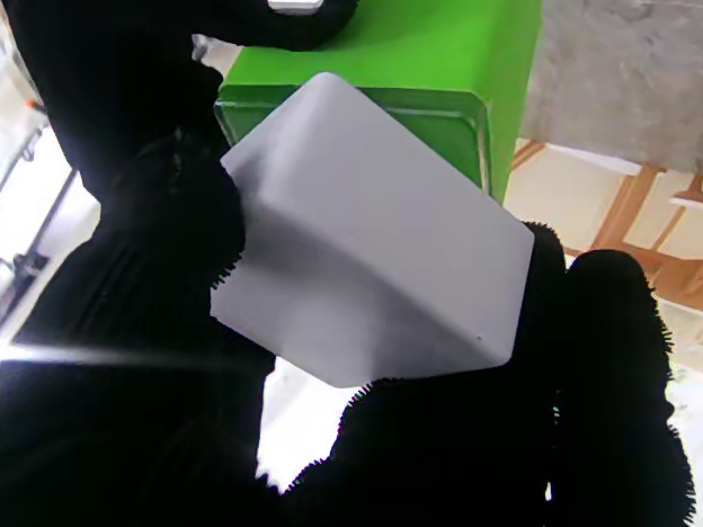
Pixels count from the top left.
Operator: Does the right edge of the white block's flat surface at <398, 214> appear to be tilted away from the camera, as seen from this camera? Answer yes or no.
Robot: Yes.
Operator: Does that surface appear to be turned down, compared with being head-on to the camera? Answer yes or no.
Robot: No.
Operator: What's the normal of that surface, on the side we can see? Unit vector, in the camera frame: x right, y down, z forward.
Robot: [0.50, -0.22, -0.84]
